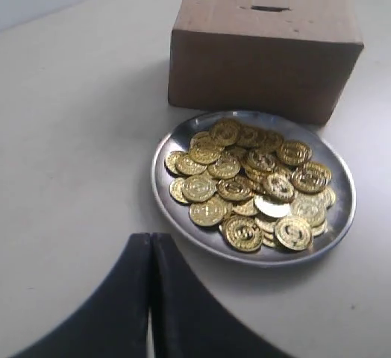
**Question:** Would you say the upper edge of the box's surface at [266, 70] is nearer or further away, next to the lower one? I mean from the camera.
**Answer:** nearer

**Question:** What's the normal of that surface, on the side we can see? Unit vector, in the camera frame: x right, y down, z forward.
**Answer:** x=-0.15, y=0.74, z=-0.65

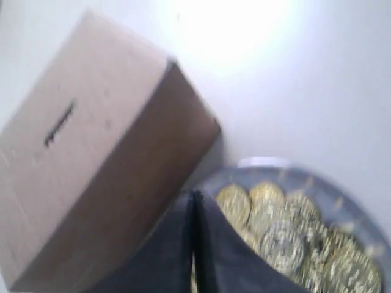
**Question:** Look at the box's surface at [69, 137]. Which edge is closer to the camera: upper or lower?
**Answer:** lower

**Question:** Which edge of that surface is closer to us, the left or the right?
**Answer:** right

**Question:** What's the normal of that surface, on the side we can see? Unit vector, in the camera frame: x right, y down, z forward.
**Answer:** x=-0.44, y=-0.30, z=-0.85

